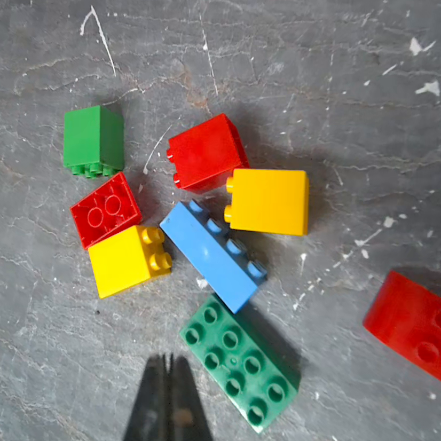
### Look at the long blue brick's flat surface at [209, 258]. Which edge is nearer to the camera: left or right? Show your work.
Normal (right, down, forward): (-0.29, -0.02, -0.96)
Result: right

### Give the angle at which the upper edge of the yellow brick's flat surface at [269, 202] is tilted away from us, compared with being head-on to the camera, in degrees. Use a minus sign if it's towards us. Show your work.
Normal (right, down, forward): (-0.28, -0.04, -0.96)
Result: 5

